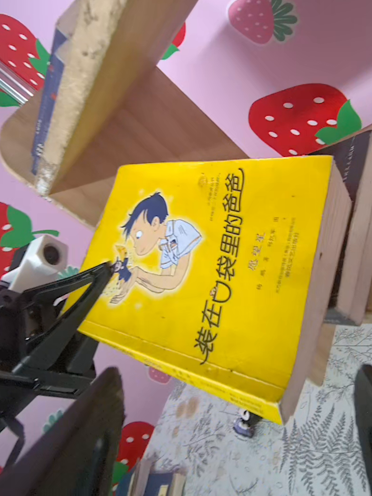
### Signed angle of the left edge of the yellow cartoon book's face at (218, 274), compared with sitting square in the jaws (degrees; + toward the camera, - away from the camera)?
-32

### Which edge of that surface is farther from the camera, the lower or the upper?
upper

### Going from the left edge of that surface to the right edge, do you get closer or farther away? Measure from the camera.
closer

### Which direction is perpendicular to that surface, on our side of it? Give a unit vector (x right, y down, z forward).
[-0.64, -0.30, -0.70]

